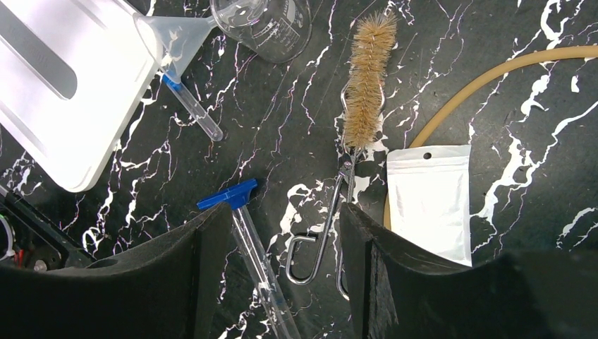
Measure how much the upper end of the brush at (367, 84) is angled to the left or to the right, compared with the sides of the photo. 9° right
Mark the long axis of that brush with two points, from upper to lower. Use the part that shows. (378, 11) and (357, 149)
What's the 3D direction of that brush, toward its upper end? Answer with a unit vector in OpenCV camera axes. [0.09, -0.95, -0.30]
